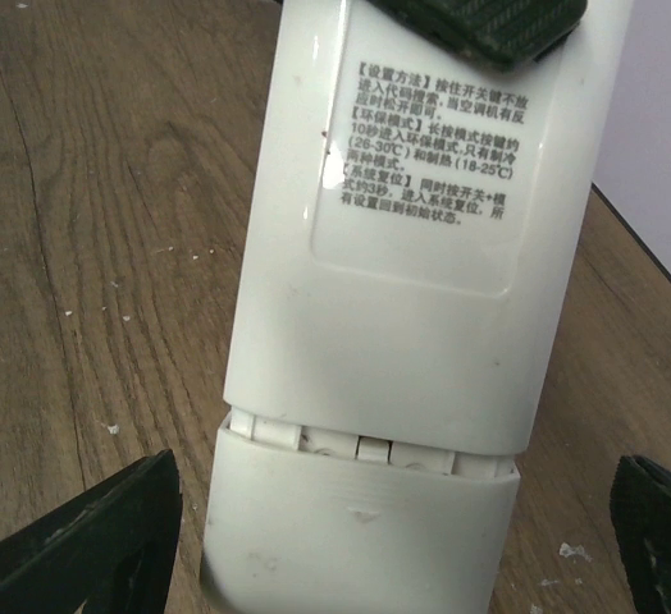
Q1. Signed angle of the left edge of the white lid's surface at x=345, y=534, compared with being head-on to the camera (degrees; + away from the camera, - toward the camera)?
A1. 2

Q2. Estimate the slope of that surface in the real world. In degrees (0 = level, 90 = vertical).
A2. 42 degrees.

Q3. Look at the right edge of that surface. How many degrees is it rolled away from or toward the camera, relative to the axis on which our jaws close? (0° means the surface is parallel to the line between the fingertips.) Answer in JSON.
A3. {"direction": "away", "degrees": 5}

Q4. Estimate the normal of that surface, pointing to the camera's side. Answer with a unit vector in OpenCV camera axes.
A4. [-0.07, 0.07, -1.00]

